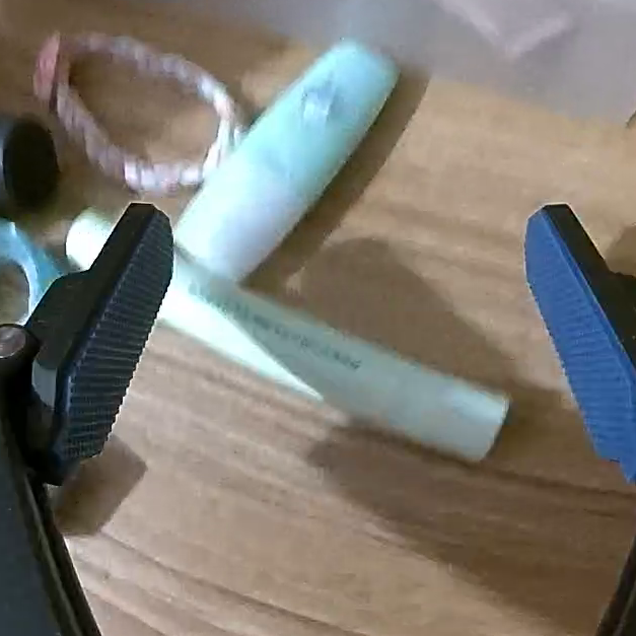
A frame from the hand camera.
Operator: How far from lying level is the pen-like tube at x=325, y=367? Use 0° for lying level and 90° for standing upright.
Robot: 2 degrees
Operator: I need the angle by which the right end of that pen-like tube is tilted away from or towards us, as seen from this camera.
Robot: towards us by 7 degrees
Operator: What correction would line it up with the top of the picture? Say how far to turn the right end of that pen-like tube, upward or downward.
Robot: turn it upward by 24 degrees
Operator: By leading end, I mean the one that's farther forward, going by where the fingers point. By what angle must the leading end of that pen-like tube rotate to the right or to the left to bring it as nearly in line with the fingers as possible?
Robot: turn it to the right by 69 degrees
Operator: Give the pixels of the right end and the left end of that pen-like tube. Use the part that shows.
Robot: x=497, y=436 and x=159, y=283
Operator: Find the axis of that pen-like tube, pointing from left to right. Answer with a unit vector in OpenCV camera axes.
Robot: (0.89, 0.42, -0.16)
